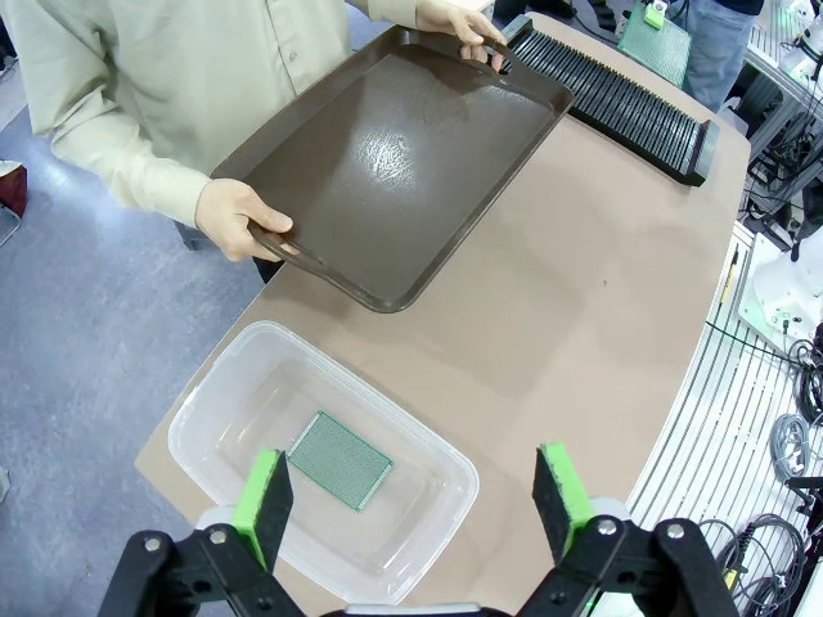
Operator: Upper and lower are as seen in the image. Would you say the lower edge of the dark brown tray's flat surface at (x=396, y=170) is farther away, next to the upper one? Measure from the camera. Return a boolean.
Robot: false
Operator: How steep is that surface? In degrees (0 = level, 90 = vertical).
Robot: 5 degrees
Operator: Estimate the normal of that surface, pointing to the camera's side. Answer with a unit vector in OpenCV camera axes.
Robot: [-0.03, -0.38, -0.92]
